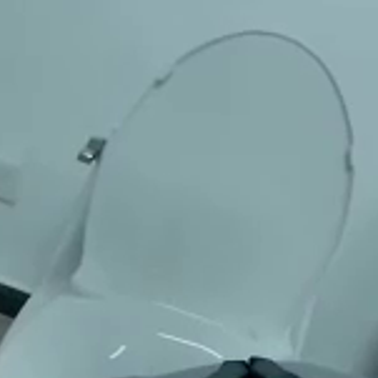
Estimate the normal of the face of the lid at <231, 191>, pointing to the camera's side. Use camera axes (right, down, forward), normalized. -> x=0.07, y=0.09, z=-0.99
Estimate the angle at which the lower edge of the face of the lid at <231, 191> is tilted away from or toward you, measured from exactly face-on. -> 5° away from me.
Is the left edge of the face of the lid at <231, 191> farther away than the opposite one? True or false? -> False.
